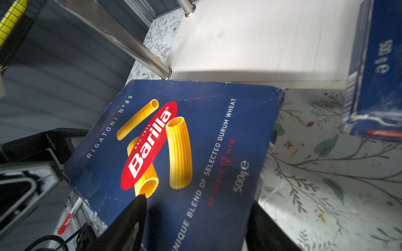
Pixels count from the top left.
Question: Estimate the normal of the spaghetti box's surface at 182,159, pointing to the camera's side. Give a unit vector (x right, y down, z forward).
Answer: (-0.37, -0.53, -0.77)

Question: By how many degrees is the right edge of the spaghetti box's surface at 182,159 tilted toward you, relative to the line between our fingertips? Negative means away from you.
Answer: 24

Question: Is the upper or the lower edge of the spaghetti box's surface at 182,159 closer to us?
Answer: the lower edge

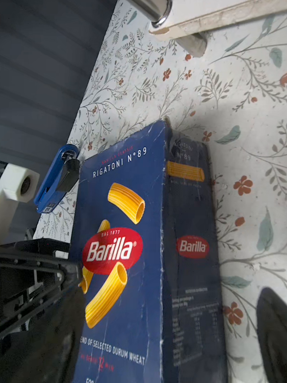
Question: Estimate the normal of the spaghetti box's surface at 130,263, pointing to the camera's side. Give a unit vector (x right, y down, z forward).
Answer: (-0.76, -0.22, -0.61)

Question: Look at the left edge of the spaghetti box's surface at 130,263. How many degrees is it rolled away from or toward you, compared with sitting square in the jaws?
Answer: 44° away from me

